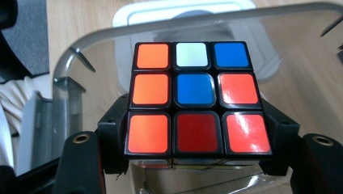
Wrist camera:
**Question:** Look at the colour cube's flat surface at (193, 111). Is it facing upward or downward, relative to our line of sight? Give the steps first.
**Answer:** Normal (right, down, forward): x=-0.03, y=-0.43, z=-0.90
Result: up

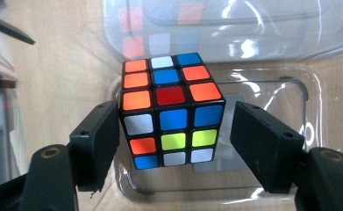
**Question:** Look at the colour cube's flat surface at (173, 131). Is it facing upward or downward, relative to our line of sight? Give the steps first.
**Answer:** Normal (right, down, forward): x=0.13, y=0.63, z=-0.77
Result: down

